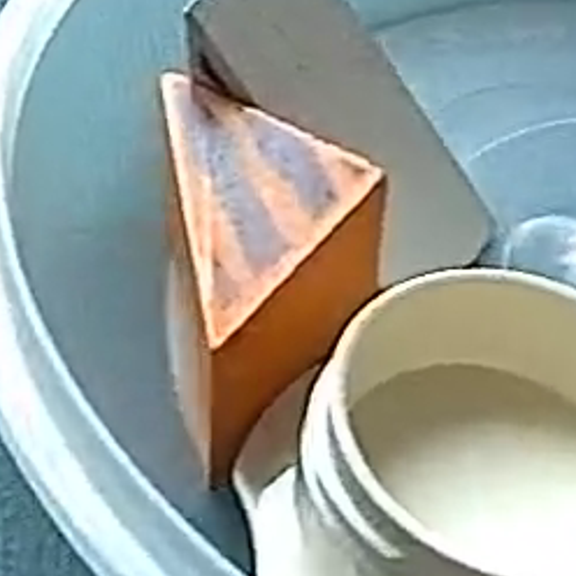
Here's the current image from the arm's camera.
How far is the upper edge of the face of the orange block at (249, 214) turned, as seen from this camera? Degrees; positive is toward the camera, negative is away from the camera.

-48

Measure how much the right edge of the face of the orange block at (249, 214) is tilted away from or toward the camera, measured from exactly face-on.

Away by 1°

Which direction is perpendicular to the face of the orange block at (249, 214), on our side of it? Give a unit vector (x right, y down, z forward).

[0.04, -0.71, -0.70]

